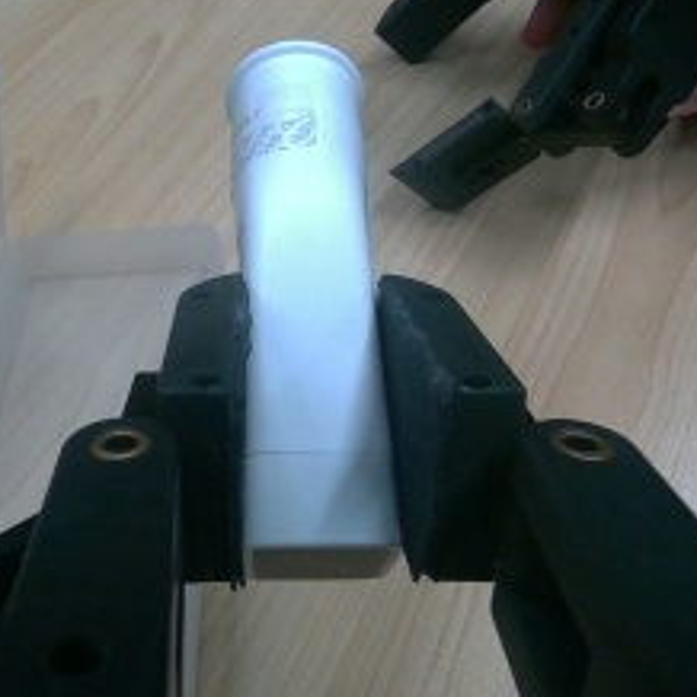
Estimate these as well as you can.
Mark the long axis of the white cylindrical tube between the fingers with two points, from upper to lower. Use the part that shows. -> (289, 42) and (322, 577)
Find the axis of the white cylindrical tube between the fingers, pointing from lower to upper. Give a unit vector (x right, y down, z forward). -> x=-0.08, y=-0.91, z=0.41
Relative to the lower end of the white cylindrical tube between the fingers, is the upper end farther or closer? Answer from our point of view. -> farther
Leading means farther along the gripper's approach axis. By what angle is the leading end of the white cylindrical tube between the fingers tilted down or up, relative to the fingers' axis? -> up by 45 degrees
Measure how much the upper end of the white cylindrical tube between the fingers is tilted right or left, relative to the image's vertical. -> left by 3 degrees
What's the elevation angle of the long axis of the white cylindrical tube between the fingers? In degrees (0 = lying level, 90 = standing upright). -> 7 degrees
